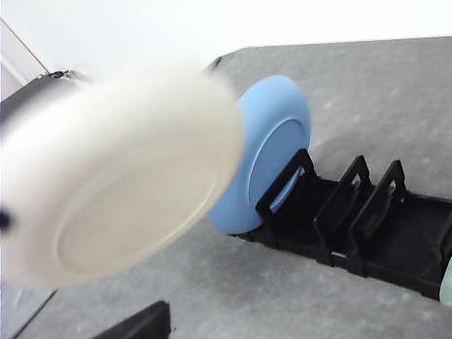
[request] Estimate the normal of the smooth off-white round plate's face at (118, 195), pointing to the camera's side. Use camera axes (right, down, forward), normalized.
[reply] x=0.61, y=0.58, z=-0.55
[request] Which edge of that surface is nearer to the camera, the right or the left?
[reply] Left.
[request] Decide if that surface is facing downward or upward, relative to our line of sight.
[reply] Down.
